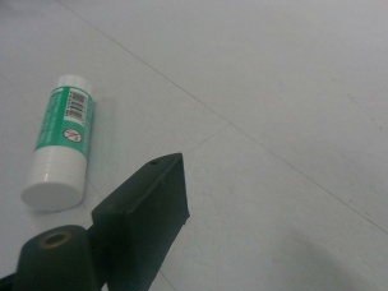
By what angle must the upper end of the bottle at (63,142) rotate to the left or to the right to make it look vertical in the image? turn it 12° left
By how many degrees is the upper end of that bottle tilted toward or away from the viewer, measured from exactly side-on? 45° away
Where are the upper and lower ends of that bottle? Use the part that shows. (78,76) and (49,210)
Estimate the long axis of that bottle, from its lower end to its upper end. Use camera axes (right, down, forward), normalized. x=-0.12, y=-0.73, z=0.68
